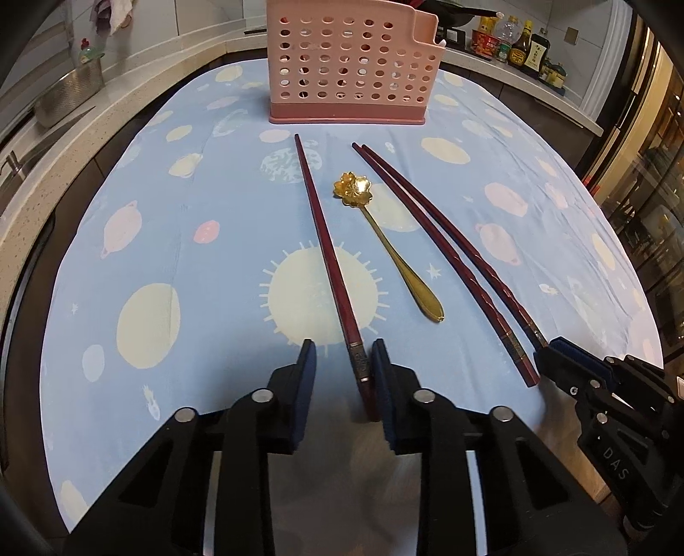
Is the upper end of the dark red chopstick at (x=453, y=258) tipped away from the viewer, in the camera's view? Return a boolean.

True

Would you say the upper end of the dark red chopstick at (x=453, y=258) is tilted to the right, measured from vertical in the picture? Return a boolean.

False

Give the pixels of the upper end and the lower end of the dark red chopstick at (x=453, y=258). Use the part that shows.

(x=353, y=143) and (x=534, y=386)

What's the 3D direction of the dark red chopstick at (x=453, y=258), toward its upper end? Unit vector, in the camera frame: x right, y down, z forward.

x=-0.44, y=-0.79, z=0.43

